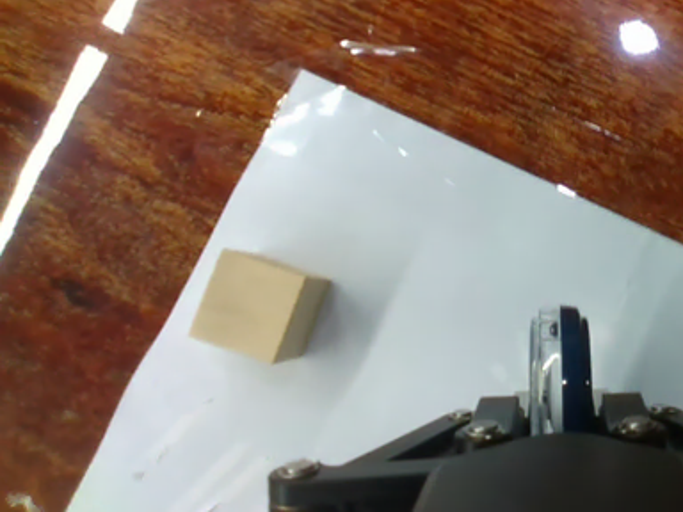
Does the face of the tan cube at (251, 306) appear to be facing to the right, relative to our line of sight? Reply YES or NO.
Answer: NO
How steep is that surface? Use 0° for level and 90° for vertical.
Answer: 3 deg.
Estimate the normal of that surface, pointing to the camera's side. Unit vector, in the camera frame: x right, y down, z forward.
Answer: [-0.26, 0.00, -0.97]
